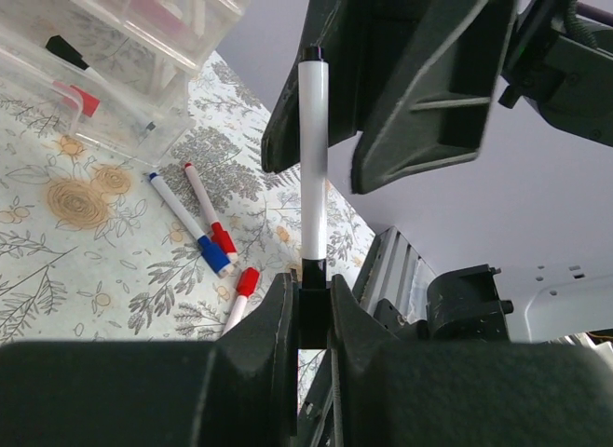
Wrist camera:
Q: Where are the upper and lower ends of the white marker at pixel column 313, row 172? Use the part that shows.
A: column 312, row 47 and column 315, row 288
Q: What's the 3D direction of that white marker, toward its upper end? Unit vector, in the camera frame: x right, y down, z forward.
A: x=-0.01, y=-0.99, z=-0.15
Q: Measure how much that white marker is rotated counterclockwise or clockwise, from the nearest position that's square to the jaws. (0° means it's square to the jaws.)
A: counterclockwise by 1 deg
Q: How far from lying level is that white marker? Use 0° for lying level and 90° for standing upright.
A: 37 deg
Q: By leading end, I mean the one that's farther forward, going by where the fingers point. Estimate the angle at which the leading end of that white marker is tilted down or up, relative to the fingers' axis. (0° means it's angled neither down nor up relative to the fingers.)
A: up by 49 deg
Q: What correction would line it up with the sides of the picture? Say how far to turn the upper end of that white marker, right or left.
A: turn it right by 1 deg
